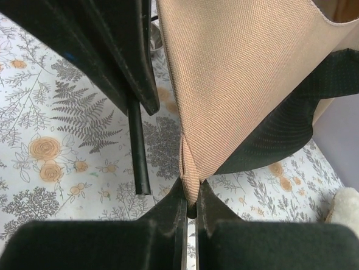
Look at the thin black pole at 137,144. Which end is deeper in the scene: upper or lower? Upper
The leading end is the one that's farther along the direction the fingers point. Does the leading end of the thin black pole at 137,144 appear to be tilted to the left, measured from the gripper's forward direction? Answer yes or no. Yes
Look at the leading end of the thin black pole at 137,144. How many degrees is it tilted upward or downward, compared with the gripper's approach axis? Up by 17°
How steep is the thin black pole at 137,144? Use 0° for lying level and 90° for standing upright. 5°
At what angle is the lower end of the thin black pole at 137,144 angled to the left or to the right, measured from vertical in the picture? Right by 6°
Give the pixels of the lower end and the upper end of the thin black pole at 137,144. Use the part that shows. 142,195 and 132,92
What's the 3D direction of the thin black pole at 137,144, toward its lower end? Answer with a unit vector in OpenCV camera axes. (0.16, 0.88, -0.45)
